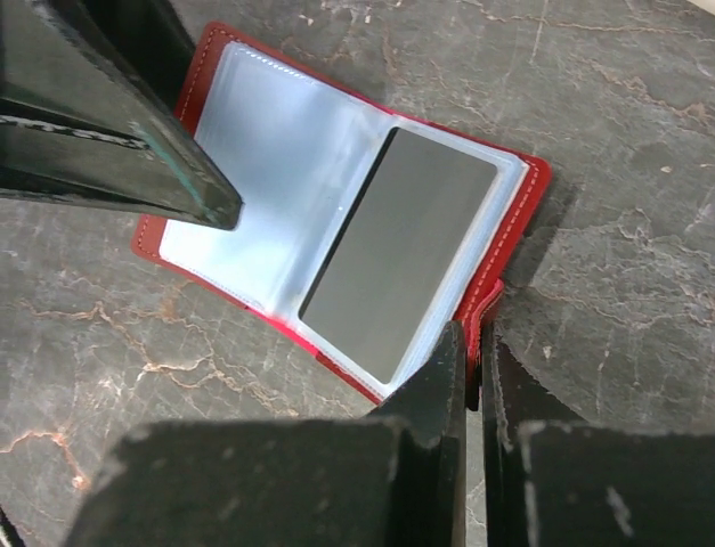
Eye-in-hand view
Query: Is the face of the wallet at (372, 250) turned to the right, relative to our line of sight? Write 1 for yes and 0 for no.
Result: 0
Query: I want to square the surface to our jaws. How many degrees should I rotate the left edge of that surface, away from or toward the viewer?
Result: turn it toward the viewer by 23 degrees
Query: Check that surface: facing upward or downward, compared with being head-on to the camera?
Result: upward
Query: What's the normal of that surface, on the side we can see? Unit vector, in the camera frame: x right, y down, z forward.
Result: (-0.59, -0.15, -0.79)
